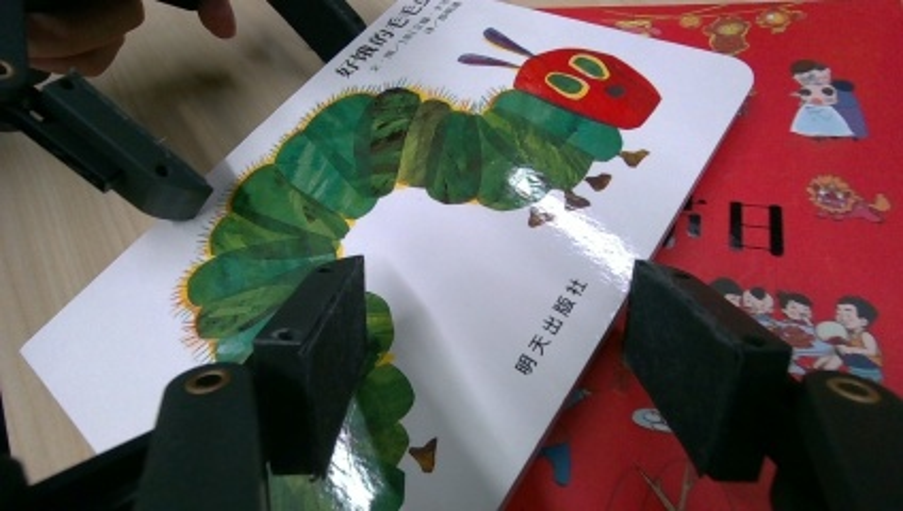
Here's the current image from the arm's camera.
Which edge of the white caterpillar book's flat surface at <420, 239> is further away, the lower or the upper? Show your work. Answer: Normal (right, down, forward): (-0.17, -0.46, -0.87)
Result: The upper edge
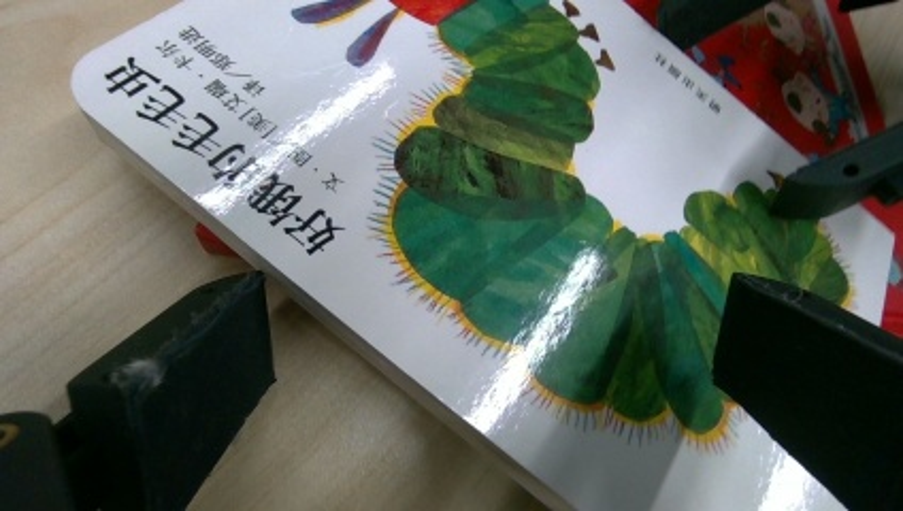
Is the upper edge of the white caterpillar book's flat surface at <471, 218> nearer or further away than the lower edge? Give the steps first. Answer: Normal (right, down, forward): (0.28, -0.34, -0.90)
Result: Further away
